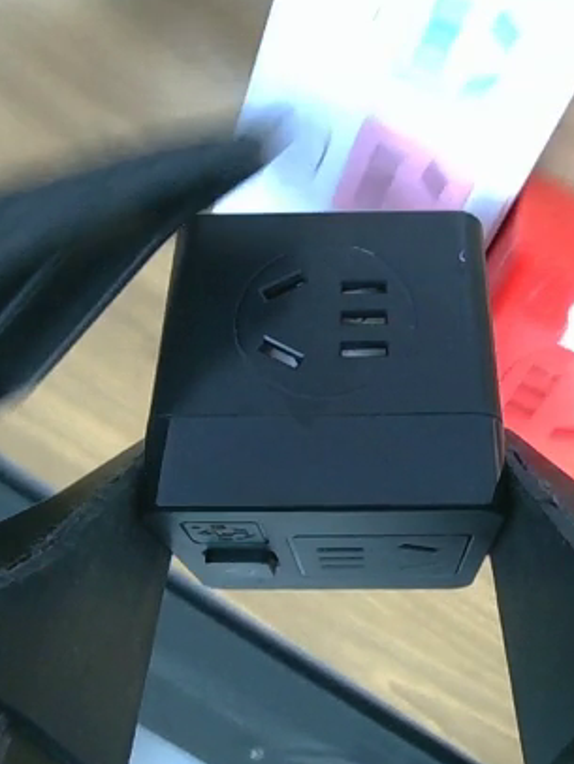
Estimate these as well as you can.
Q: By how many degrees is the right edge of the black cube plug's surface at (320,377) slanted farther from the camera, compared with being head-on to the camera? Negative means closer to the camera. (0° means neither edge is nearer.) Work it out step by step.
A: Normal (right, down, forward): x=-0.10, y=-0.36, z=-0.93
Result: -4
